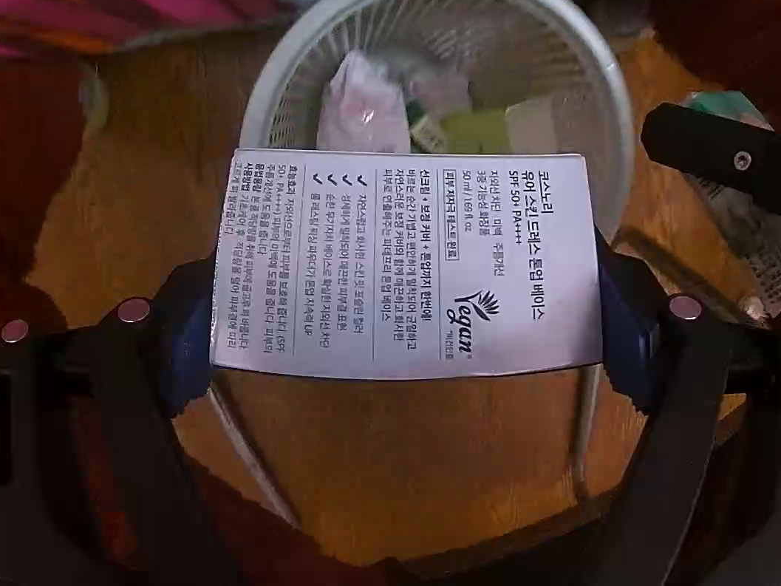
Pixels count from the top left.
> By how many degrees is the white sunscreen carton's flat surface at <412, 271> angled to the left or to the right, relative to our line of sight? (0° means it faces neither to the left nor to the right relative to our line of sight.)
4° to the right.
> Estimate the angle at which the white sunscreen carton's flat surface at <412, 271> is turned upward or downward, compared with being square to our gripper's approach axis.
44° upward.
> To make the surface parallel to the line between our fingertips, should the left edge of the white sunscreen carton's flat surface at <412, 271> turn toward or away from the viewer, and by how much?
Turn it 3° away from the viewer.
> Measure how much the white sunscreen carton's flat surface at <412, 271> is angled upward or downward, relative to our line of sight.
7° upward.
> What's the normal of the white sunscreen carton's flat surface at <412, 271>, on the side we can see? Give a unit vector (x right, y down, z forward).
[0.03, -0.08, -1.00]
